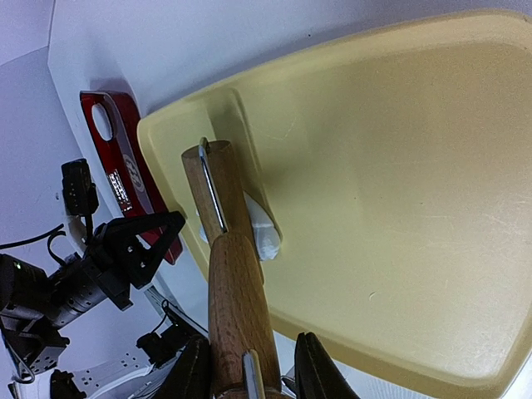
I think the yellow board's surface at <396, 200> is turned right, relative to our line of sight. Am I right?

No.

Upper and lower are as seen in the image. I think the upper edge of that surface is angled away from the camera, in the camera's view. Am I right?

No.

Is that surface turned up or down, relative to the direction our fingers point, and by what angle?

14 degrees down.

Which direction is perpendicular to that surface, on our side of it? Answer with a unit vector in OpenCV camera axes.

x=-0.65, y=0.49, z=-0.58

